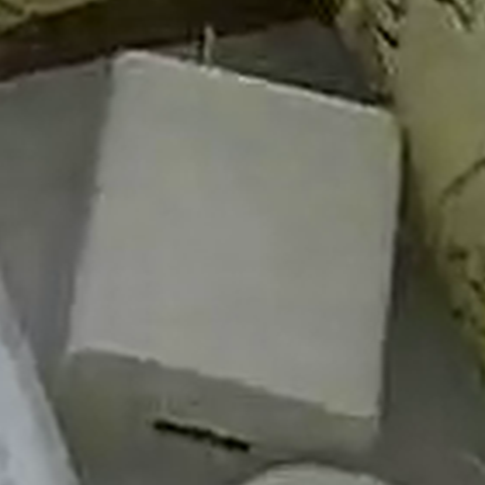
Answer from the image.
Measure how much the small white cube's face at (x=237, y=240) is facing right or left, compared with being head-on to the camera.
16 deg right
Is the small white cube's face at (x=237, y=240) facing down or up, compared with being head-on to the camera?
up
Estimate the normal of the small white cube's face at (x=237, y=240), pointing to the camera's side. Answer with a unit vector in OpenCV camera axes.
(0.24, -0.50, -0.83)
